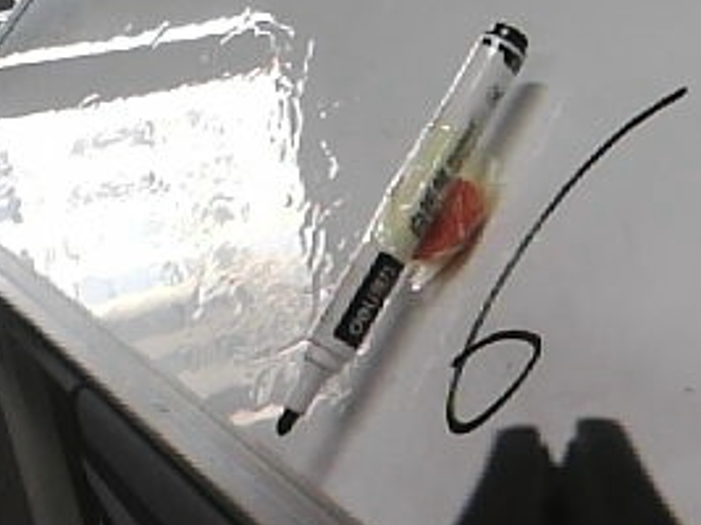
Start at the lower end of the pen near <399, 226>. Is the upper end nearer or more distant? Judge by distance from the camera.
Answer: More distant.
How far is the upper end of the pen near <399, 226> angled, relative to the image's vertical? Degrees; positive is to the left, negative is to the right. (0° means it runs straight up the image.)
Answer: -30
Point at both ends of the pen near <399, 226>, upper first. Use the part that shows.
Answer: <513, 27> and <280, 433>
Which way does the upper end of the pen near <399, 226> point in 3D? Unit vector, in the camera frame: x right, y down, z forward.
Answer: x=0.49, y=-0.86, z=0.13
